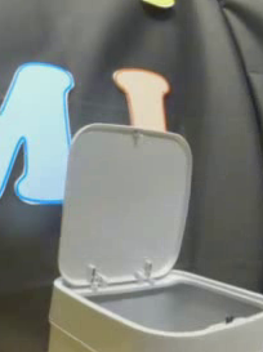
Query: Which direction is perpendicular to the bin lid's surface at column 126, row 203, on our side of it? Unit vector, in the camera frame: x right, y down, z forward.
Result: [0.62, 0.07, -0.78]
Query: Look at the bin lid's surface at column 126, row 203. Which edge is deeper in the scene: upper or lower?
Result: Lower.
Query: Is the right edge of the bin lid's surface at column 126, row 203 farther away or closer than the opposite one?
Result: Farther away.
